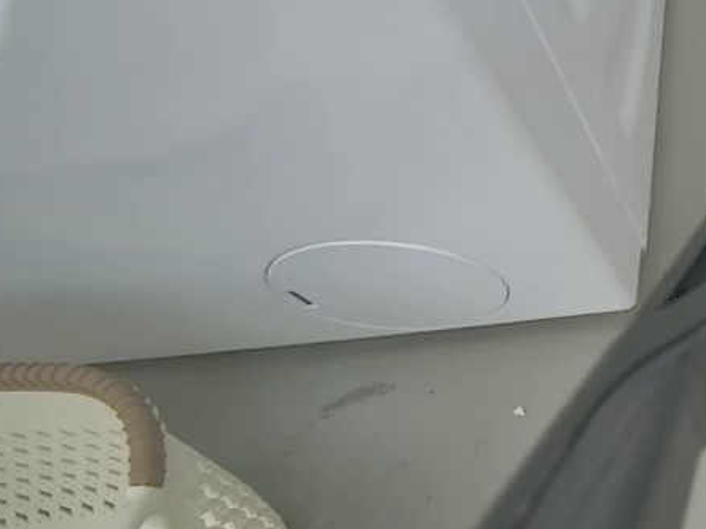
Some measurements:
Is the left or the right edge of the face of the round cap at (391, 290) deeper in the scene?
The left edge
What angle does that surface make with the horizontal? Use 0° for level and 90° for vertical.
88°
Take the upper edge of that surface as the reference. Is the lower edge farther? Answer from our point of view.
Yes
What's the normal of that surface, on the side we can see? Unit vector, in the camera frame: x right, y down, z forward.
[-0.18, 0.88, -0.44]
